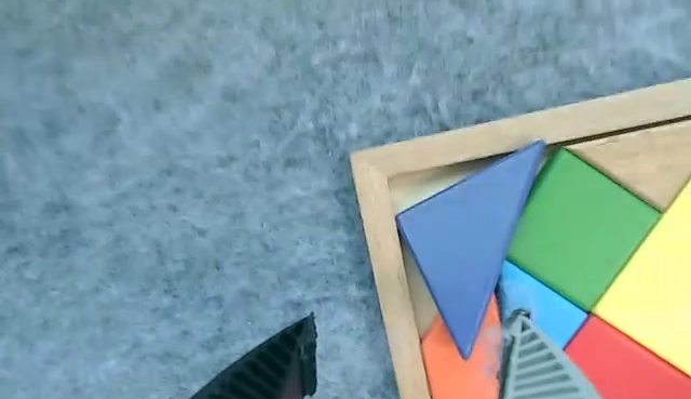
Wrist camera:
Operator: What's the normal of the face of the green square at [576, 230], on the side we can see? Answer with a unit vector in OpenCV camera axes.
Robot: [-0.08, -0.01, -1.00]
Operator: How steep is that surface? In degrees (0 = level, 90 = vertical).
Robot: 1 degree.
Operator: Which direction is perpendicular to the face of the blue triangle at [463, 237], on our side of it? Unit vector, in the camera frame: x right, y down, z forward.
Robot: [-0.11, -0.14, -0.98]
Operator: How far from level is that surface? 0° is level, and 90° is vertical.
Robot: 8 degrees.
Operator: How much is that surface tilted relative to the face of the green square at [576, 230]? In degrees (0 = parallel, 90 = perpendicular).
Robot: 8 degrees.
